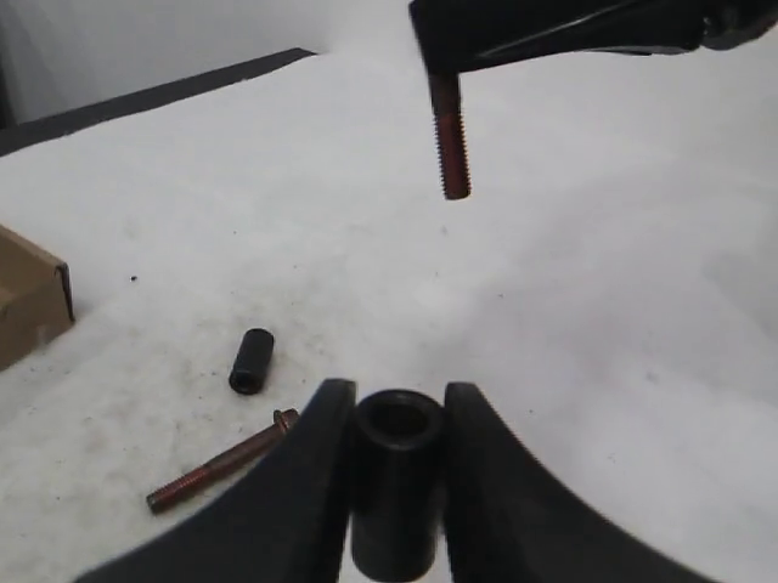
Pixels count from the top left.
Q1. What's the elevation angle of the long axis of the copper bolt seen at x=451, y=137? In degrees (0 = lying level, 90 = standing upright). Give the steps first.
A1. Ends: lower x=459, y=198; upper x=442, y=73
Axis, upper to lower (right, down, forward): [0.18, 0.84, 0.51]
Up: [0.08, -0.79, -0.61]
Result: 73°.

